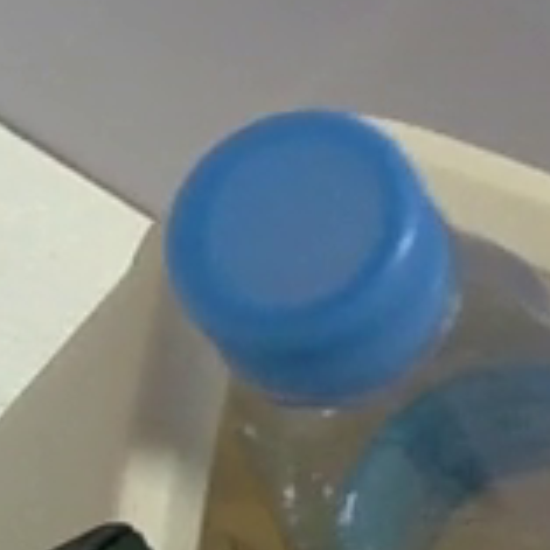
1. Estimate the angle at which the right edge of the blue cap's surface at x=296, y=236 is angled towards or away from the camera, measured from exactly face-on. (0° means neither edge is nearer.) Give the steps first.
Normal (right, down, forward): (-0.21, -0.40, -0.89)
Result: 12° towards.
